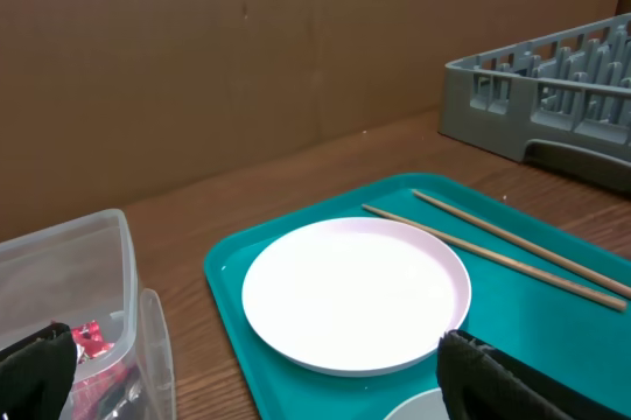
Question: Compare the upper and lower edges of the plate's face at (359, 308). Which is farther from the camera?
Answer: upper

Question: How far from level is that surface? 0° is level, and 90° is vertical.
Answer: 1 degree

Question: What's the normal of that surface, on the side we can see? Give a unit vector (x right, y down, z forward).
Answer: x=-0.12, y=-0.85, z=-0.51

